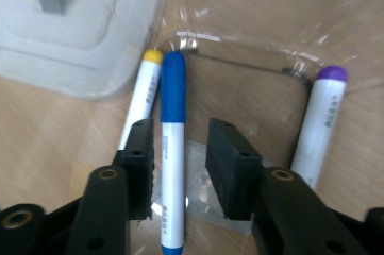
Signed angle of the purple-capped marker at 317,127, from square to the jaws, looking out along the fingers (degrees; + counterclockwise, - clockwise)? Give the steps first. Ends: upper 334,66; lower 301,185
Axis, lower to upper (right, down, forward): x=0.25, y=-0.97, z=0.00
Fingers: x=-0.14, y=-0.31, z=0.94
Result: -15
